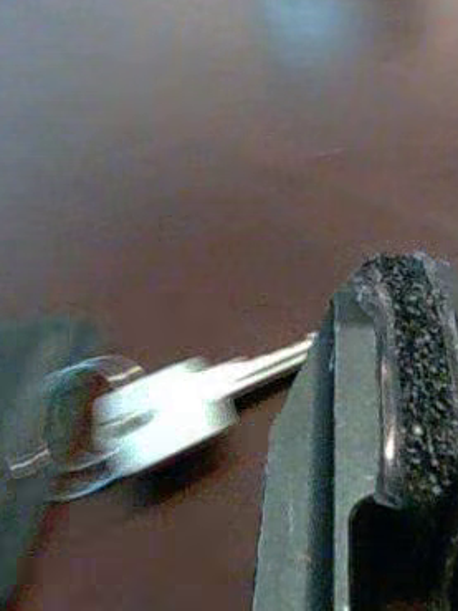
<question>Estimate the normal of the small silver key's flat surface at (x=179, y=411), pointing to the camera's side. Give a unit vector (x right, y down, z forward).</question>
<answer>(-0.20, -0.73, -0.65)</answer>
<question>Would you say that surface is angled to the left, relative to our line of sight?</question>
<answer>yes</answer>
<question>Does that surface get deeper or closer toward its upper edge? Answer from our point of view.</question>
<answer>deeper</answer>
